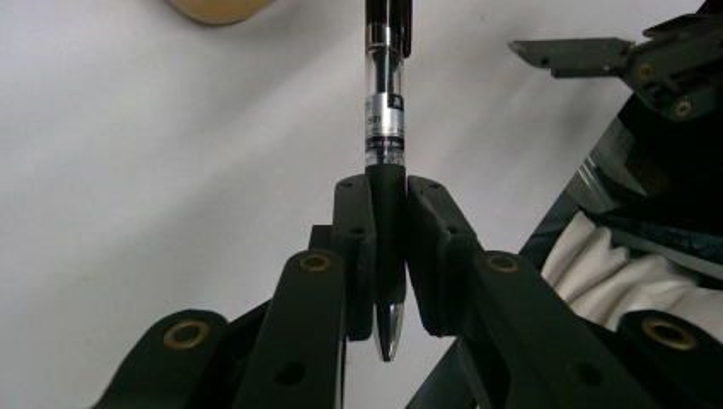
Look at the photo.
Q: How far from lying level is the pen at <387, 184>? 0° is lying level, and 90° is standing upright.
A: 8°
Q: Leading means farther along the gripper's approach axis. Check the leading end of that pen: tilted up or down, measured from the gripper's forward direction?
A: up
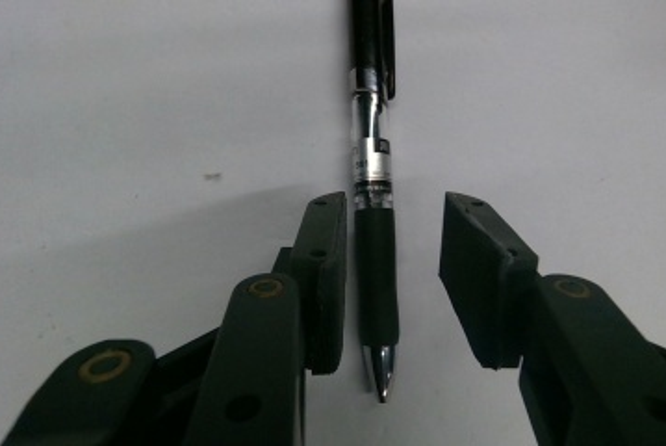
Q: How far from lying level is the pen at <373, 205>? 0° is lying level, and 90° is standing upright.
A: 0°
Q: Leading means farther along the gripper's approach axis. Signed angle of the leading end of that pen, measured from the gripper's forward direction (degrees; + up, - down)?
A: 64
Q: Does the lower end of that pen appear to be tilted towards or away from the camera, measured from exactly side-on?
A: towards the camera
